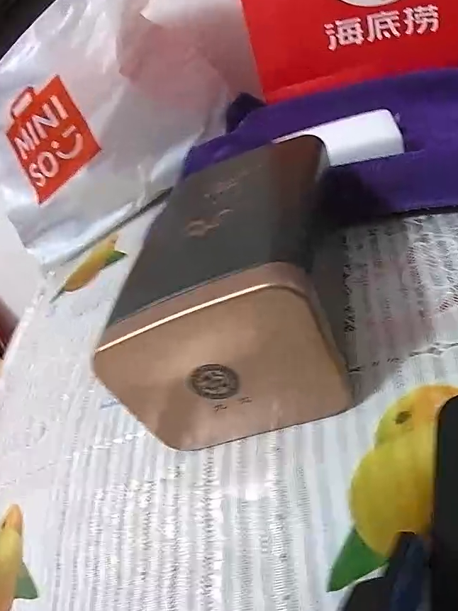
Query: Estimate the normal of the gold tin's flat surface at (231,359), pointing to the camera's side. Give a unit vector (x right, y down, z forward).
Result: x=-0.13, y=0.63, z=-0.77
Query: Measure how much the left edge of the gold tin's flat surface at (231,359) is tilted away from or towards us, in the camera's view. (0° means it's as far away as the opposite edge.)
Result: Away by 8°.
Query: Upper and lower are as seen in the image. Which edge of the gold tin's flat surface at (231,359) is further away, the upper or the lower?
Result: Lower.
